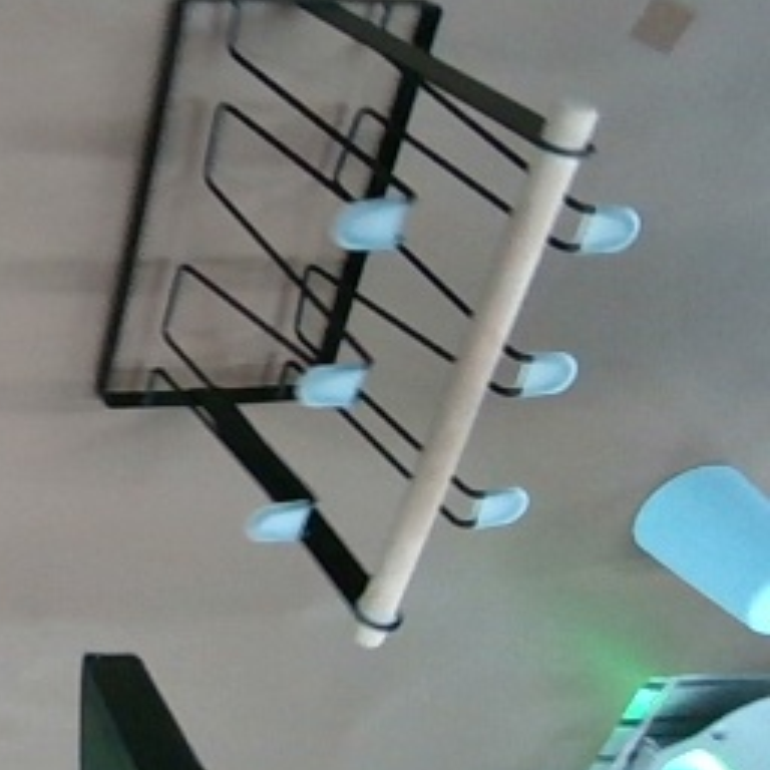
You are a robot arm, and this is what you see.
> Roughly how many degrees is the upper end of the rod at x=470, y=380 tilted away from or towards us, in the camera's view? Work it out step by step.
Ends: upper x=580, y=105; lower x=363, y=645
Axis, lower to upper (right, down, forward): [0.28, -0.80, -0.54]
Result: Towards by 33 degrees.
